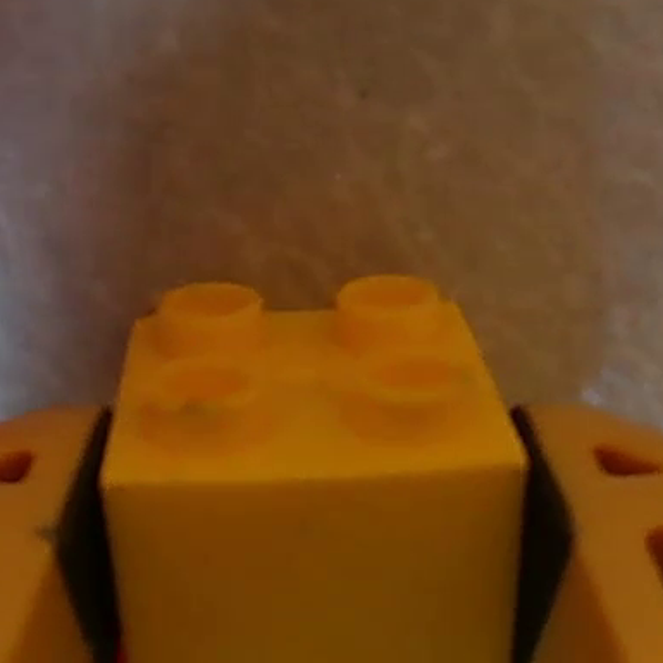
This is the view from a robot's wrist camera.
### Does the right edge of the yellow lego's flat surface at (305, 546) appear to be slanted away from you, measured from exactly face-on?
yes

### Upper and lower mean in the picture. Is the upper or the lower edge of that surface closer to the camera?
upper

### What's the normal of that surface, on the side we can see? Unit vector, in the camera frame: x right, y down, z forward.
[0.14, 0.38, -0.91]

